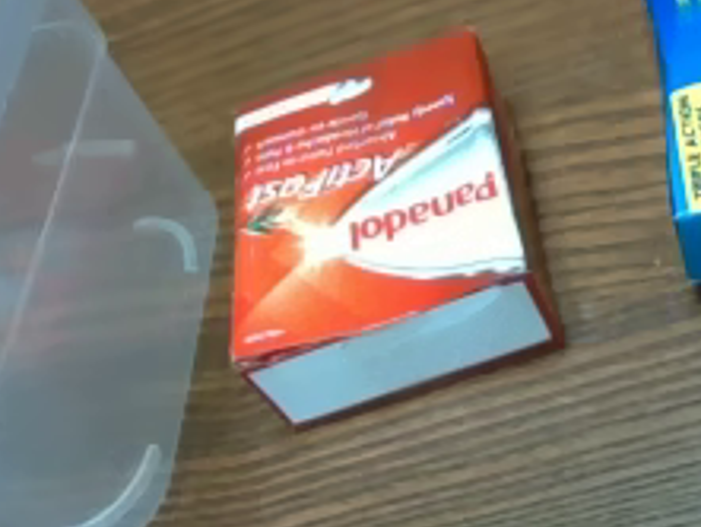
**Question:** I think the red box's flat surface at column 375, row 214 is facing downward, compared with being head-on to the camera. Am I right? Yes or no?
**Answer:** no

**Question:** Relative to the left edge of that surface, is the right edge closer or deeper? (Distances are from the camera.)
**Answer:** closer

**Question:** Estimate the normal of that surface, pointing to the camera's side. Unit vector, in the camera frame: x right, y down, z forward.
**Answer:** x=-0.39, y=-0.56, z=-0.73

